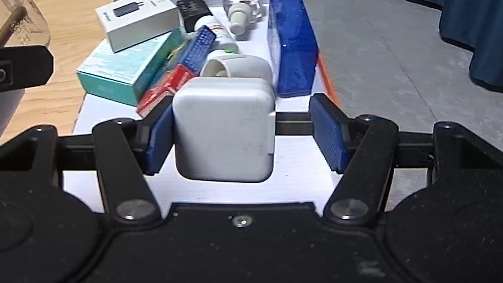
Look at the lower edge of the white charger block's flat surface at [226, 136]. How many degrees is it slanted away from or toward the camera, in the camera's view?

20° away

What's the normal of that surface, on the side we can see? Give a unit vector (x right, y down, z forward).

x=-0.02, y=0.35, z=-0.94

